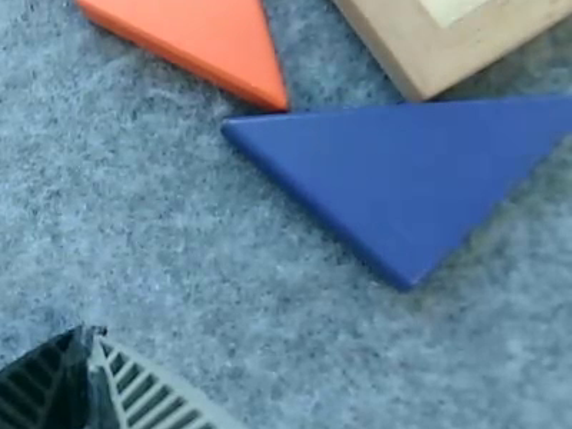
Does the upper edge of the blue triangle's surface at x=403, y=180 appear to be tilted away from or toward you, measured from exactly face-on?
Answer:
away
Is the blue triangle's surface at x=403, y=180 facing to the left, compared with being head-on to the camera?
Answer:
no
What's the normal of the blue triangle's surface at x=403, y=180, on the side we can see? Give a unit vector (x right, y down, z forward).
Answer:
(0.08, -0.12, -0.99)
